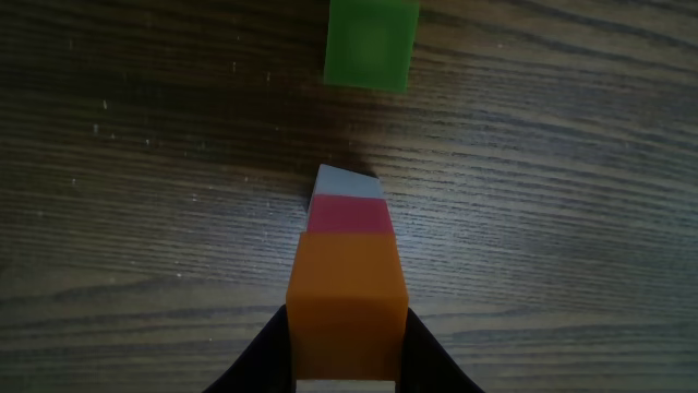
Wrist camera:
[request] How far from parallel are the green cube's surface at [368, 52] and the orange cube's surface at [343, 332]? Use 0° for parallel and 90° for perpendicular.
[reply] 4 degrees
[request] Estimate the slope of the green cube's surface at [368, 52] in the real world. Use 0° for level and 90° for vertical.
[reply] 4 degrees
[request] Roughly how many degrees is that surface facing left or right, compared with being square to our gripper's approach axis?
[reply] 1 degree right
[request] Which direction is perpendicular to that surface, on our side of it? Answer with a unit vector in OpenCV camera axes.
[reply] x=-0.03, y=0.34, z=-0.94
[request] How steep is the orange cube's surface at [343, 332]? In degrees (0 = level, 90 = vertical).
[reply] 6 degrees
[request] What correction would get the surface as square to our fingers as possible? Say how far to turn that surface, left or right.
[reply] turn it 3 degrees left
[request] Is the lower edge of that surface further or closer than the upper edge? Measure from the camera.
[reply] further
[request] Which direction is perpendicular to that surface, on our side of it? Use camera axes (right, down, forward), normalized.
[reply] x=0.01, y=0.29, z=-0.96
